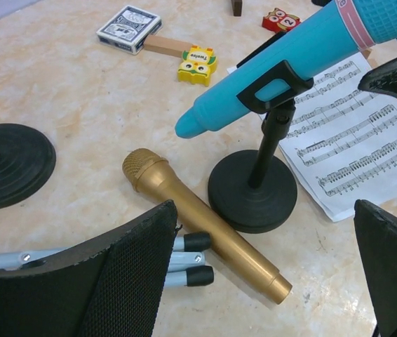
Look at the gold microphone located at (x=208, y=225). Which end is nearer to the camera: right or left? Right
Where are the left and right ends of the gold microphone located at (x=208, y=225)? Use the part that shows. (x=130, y=153) and (x=286, y=296)
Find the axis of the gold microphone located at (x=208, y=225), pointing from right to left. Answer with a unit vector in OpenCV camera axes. (-0.70, -0.64, 0.31)
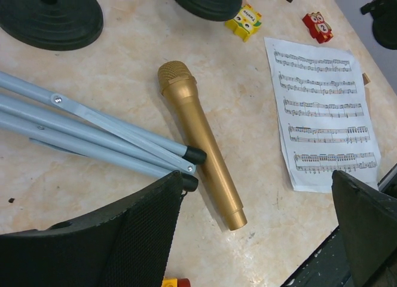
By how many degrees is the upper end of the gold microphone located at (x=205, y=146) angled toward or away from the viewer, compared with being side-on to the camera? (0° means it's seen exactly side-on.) Away by 7 deg
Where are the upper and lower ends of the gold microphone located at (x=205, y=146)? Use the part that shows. (x=168, y=62) and (x=240, y=227)
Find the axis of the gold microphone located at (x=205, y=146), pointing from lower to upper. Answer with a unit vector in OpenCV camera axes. (-0.38, -0.91, 0.12)
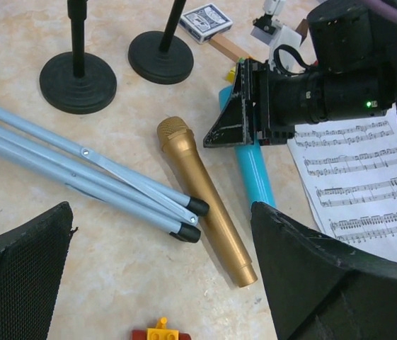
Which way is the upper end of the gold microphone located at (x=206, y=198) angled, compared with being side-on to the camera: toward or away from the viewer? Away
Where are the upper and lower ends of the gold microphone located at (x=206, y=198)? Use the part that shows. (x=166, y=118) and (x=248, y=284)
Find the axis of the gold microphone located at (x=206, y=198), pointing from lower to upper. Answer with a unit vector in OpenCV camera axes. (-0.43, -0.87, 0.22)
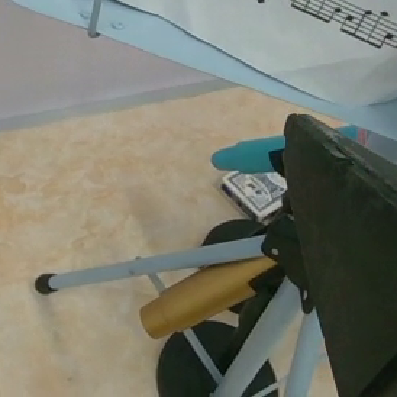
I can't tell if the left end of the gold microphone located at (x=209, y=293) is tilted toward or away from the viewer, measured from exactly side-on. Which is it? Away
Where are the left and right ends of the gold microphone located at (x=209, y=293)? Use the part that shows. (x=142, y=325) and (x=275, y=261)
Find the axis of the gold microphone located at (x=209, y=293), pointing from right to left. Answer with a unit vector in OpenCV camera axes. (-0.81, 0.46, 0.36)
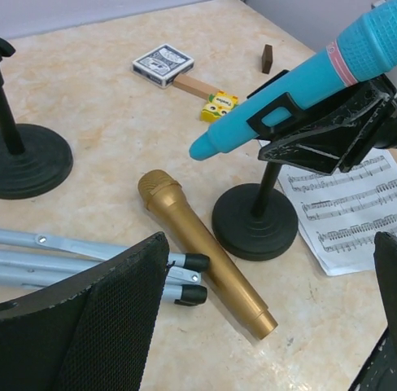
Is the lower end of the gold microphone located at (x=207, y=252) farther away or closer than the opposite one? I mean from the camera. Closer
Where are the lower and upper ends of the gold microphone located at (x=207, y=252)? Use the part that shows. (x=269, y=332) and (x=146, y=173)
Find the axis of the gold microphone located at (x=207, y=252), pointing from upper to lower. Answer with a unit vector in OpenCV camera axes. (0.58, 0.74, -0.35)
